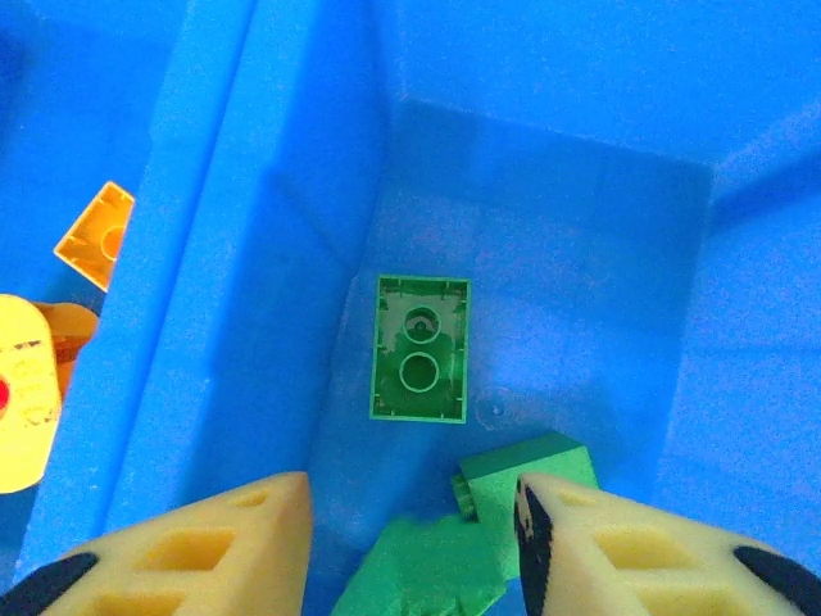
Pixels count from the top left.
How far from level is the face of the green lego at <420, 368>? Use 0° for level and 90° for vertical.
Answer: 4 degrees.
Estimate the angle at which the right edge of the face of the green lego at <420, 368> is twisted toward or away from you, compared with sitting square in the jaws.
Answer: 0 degrees.
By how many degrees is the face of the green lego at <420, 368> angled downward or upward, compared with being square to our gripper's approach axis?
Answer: 35 degrees upward.
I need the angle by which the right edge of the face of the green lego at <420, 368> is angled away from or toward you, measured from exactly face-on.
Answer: 1 degree away from me.
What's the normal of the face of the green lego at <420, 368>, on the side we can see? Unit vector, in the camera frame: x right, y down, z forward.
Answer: (0.00, -0.15, -0.99)
